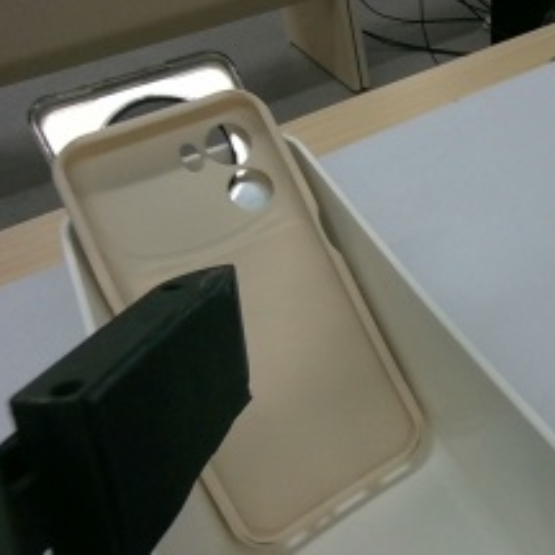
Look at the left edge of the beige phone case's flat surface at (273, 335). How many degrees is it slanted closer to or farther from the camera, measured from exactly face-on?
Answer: 1 deg farther
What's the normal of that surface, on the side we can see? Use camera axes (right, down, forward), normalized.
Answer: [-0.01, -0.11, -0.99]
